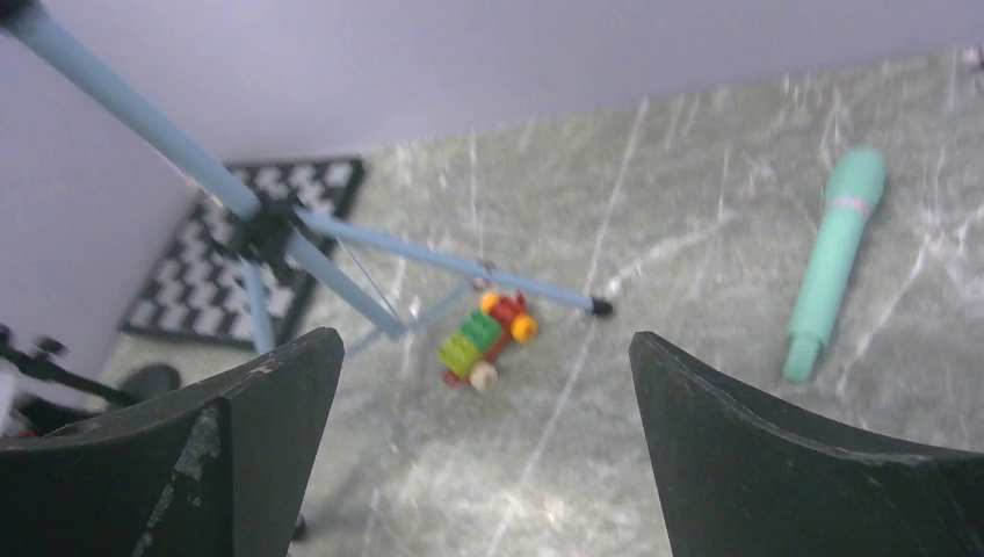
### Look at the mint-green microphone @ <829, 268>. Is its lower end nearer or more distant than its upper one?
nearer

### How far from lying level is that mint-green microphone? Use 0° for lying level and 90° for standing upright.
4°

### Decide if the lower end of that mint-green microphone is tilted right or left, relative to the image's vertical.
left

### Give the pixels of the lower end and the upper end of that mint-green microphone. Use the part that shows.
<795, 381> and <865, 148>

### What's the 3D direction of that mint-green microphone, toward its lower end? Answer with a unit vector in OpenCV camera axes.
x=-0.44, y=0.86, z=-0.26

